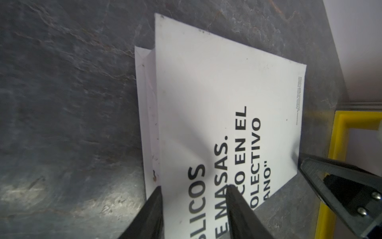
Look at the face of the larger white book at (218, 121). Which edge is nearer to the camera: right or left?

left

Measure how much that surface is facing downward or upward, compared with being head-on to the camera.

down by 6 deg

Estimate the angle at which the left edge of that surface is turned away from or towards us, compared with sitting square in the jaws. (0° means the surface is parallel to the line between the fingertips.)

towards by 33 deg

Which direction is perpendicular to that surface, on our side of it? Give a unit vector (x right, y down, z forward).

x=0.54, y=0.06, z=-0.84

